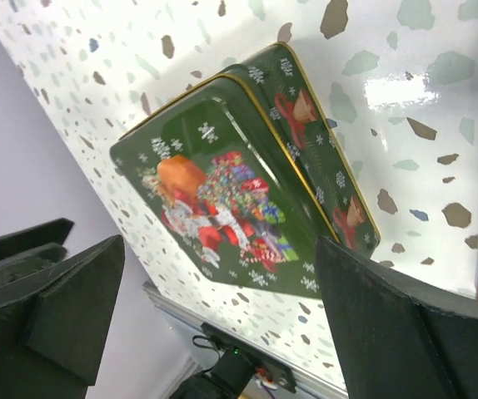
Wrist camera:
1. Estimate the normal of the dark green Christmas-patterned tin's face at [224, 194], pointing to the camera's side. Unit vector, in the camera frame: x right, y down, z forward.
[-0.55, 0.62, -0.57]
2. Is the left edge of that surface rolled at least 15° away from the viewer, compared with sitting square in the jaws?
Yes
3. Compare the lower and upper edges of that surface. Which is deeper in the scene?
Lower
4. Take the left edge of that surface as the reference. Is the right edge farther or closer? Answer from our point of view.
Closer
